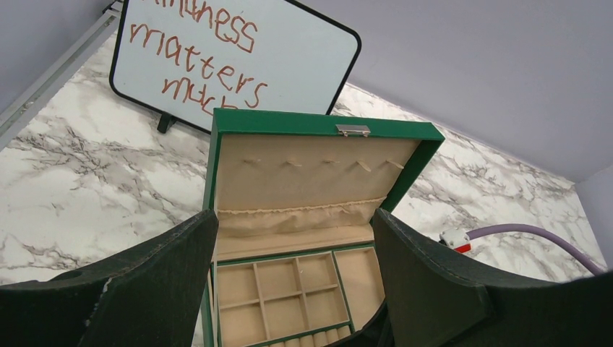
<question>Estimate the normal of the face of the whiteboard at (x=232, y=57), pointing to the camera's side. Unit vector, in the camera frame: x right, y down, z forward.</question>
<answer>x=-0.02, y=0.38, z=-0.92</answer>
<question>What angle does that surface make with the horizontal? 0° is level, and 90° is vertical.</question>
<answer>58 degrees.</answer>
